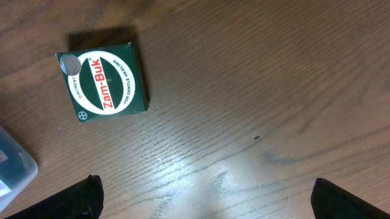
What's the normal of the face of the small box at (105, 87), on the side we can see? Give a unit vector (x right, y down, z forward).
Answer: x=0.06, y=0.29, z=-0.96
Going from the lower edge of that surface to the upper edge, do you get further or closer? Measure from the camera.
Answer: closer
